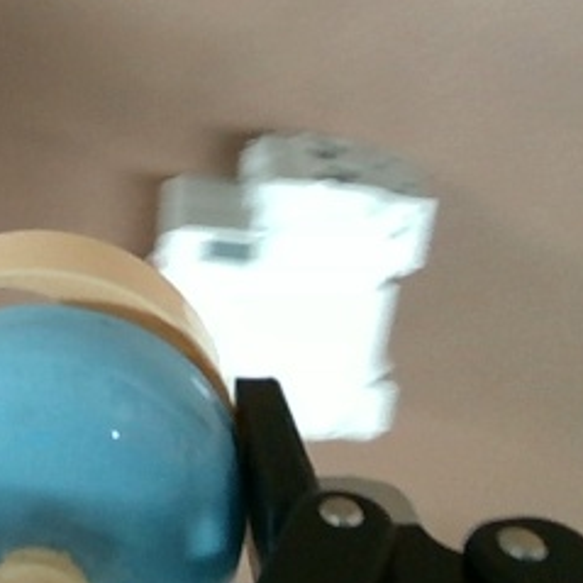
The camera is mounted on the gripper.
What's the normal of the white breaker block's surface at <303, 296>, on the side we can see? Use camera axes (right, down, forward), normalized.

(0.12, 0.49, -0.86)

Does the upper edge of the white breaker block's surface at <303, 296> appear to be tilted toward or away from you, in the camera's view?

toward me

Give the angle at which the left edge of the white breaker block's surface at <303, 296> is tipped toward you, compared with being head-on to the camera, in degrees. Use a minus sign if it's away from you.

9

